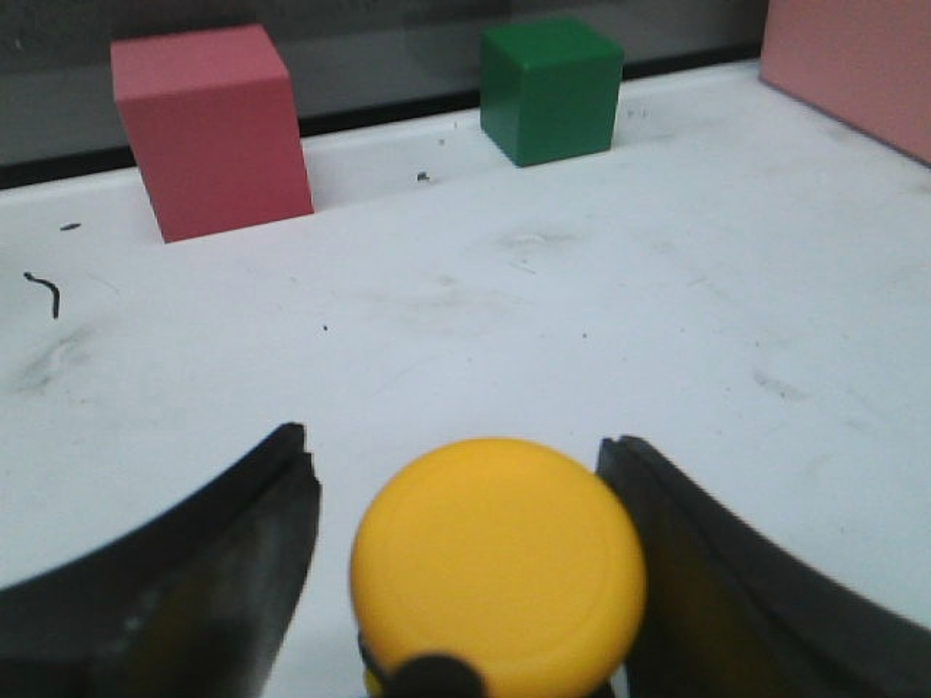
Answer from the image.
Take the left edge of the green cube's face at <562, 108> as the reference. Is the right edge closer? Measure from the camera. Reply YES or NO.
NO

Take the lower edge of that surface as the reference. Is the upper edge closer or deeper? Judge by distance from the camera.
Closer.

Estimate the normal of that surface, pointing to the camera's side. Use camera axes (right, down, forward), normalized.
(0.32, 0.64, -0.69)

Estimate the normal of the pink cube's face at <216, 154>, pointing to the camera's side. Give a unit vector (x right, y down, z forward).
(0.37, 0.65, -0.67)

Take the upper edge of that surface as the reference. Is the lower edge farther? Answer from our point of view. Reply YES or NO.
YES

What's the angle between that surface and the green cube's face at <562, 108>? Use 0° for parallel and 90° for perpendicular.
3 deg.

